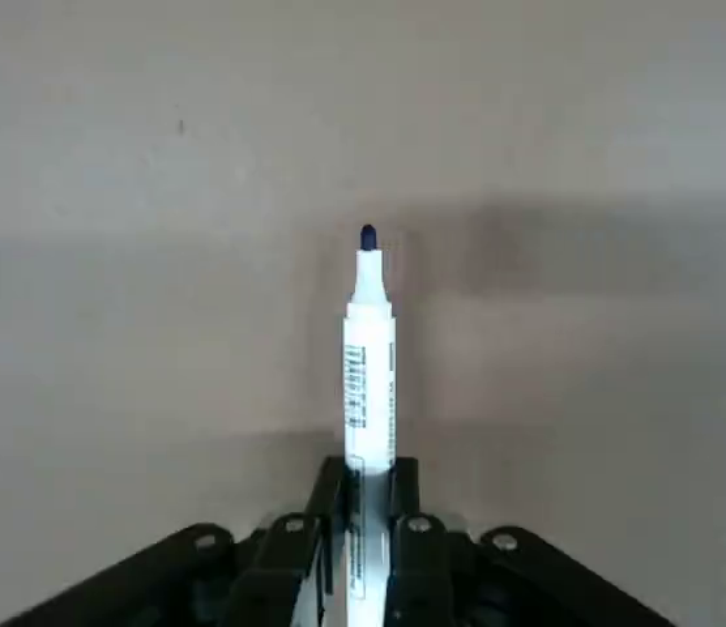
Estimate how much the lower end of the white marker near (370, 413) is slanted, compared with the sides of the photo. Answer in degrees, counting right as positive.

0

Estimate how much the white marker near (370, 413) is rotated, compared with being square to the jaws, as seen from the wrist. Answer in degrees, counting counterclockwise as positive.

-1

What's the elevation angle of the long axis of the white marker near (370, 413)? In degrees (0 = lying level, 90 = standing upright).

9 degrees.

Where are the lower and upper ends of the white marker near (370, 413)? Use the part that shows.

(369, 626) and (371, 225)

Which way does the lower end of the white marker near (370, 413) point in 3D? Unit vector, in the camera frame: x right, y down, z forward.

(-0.01, 1.00, 0.03)

